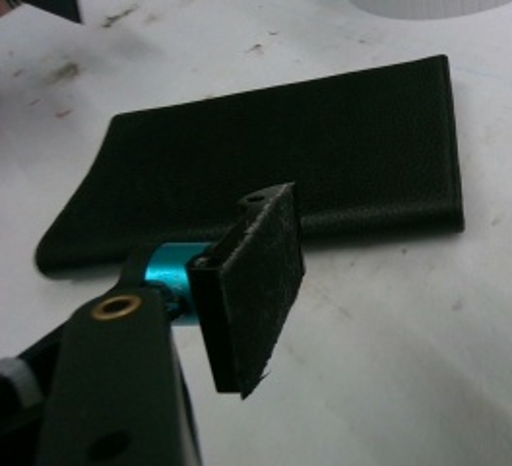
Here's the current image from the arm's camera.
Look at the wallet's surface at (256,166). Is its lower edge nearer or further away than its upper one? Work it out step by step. Normal (right, down, forward): x=-0.47, y=-0.55, z=-0.70
Result: Nearer
